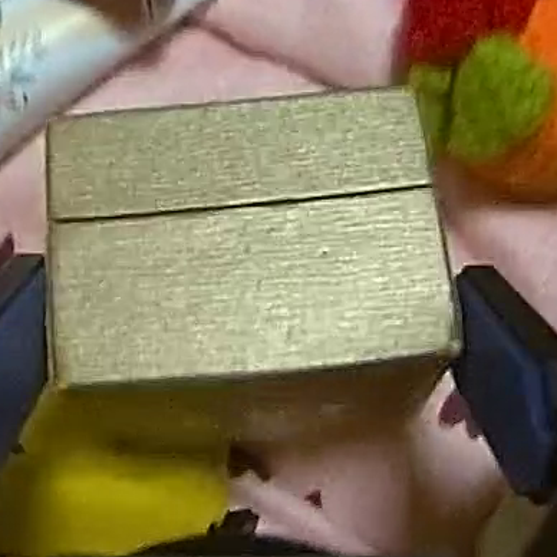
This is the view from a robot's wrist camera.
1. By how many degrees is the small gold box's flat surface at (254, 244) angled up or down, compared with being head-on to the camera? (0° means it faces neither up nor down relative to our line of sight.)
24 degrees up
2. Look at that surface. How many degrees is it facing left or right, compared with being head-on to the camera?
1 degree left
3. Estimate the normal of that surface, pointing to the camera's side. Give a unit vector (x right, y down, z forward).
(0.00, -0.37, -0.93)
